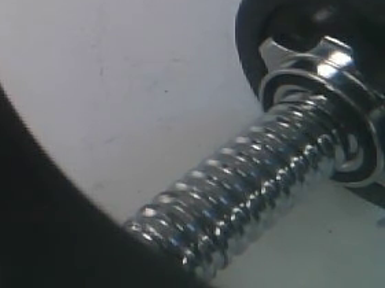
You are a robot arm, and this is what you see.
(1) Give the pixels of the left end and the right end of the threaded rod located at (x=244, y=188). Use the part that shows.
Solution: (x=153, y=264) and (x=338, y=109)
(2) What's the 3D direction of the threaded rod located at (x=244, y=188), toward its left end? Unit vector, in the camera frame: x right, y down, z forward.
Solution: x=-0.67, y=0.54, z=-0.51
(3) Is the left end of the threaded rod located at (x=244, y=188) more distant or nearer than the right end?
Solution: nearer
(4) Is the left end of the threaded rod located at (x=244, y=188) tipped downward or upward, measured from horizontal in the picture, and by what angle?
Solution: 40° down
